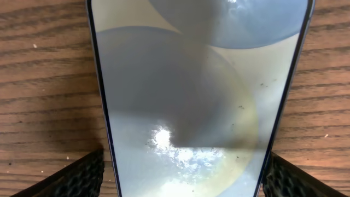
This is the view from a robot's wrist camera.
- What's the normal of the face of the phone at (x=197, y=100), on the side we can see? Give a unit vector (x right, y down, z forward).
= [0.00, 0.39, -0.92]
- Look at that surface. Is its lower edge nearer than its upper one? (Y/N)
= N
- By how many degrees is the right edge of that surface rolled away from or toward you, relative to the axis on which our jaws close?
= 0°
